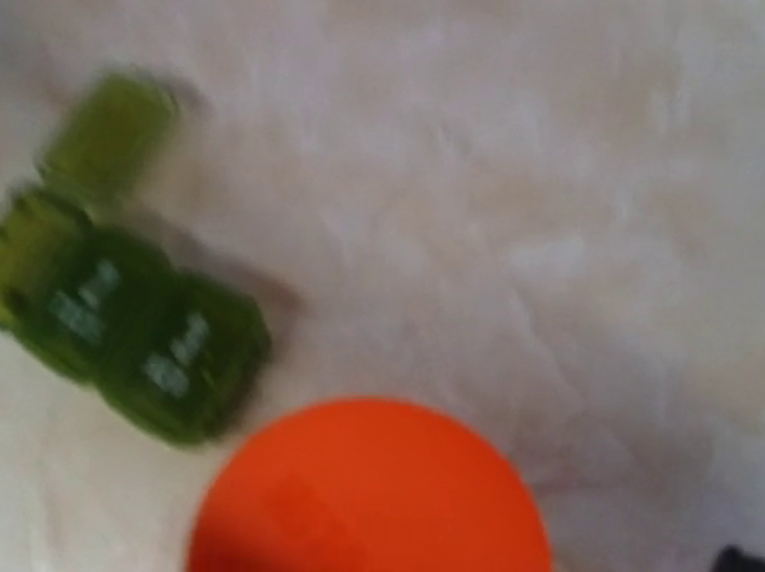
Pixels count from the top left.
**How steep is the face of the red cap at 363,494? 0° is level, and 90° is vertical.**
1 degree

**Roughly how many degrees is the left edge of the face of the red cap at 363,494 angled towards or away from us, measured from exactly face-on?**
5 degrees away

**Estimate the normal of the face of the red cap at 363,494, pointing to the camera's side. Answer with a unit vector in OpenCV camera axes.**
(-0.07, -0.32, -0.94)

